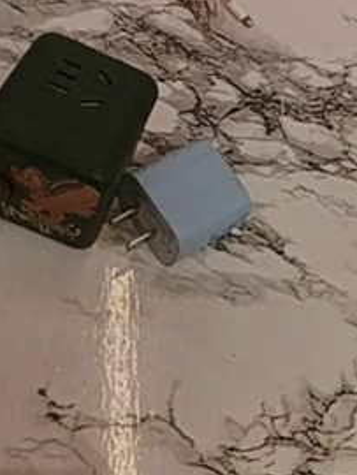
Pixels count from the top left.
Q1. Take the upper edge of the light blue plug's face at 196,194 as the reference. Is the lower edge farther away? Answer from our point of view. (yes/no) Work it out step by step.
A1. Normal (right, down, forward): (0.27, -0.42, -0.86)
Result: No.

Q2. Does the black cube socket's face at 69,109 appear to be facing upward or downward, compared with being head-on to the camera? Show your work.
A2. Normal (right, down, forward): (0.25, -0.43, -0.87)
Result: Upward.

